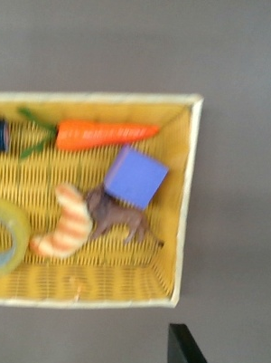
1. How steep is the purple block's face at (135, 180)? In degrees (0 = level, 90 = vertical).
1°
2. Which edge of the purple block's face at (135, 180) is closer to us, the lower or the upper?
the upper edge
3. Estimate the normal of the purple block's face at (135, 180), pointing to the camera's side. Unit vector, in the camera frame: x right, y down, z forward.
x=0.11, y=0.19, z=-0.98
